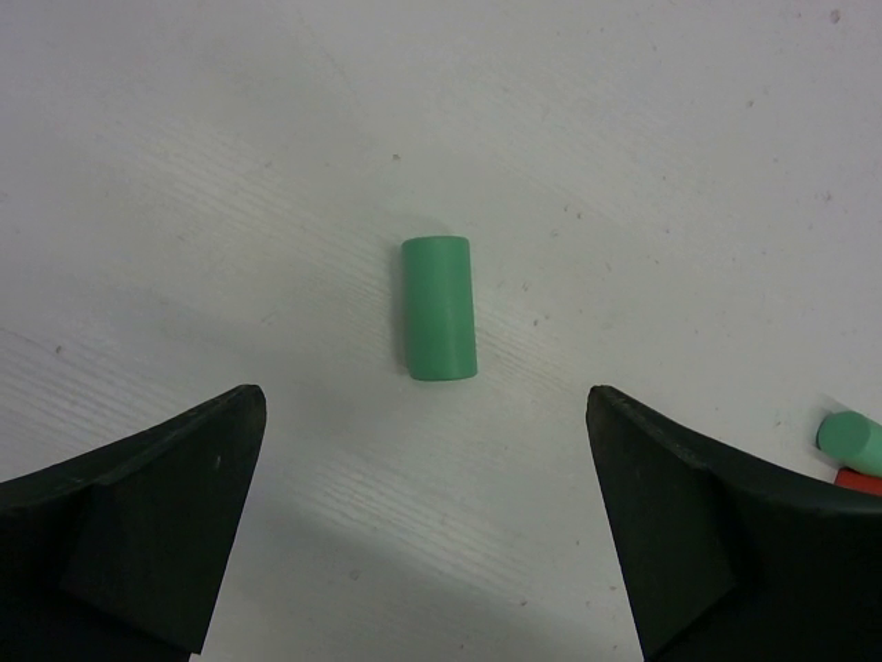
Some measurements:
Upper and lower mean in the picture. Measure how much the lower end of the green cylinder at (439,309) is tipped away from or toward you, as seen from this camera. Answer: 0 degrees
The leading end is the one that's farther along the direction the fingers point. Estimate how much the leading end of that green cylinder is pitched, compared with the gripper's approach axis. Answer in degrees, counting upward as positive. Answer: 44
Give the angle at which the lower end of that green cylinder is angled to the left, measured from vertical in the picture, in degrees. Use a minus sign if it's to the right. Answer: -6
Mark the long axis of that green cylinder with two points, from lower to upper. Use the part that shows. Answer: (446,380) and (432,236)
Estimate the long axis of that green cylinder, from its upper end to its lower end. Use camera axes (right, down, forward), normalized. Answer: x=0.10, y=0.99, z=0.03
